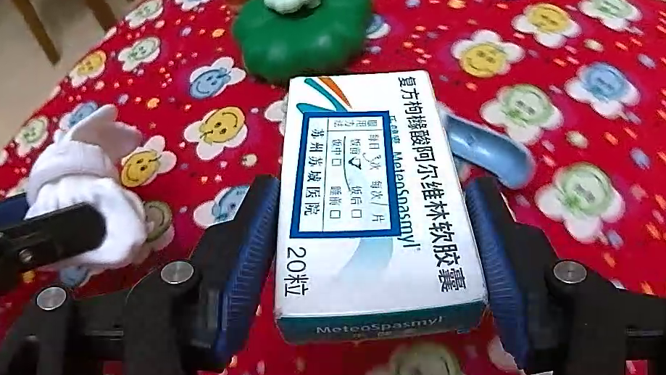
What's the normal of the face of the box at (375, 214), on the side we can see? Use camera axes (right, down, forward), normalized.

x=-0.04, y=-0.61, z=-0.79

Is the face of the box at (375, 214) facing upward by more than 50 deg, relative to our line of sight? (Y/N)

N

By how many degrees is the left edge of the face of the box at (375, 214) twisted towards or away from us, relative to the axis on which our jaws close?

2 deg towards.

